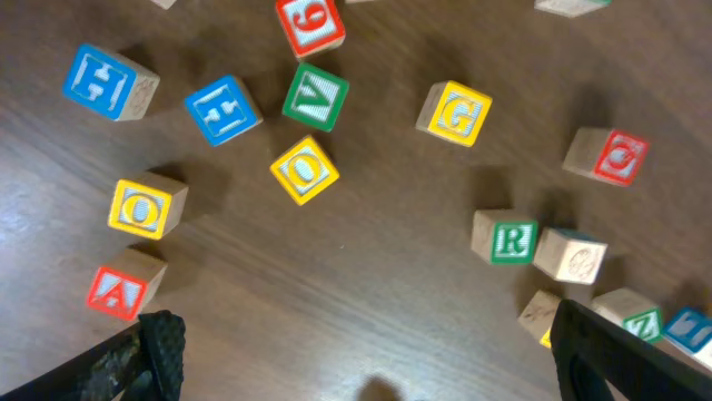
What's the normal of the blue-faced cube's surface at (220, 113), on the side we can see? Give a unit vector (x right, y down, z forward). x=0.10, y=0.26, z=-0.96
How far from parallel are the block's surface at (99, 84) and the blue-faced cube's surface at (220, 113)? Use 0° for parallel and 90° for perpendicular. 2°.
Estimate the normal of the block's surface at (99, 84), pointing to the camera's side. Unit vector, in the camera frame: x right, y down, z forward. x=0.09, y=0.24, z=-0.97
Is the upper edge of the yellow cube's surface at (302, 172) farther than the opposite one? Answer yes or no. No.
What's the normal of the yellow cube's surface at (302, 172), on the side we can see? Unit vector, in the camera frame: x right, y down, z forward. x=0.10, y=0.25, z=-0.96
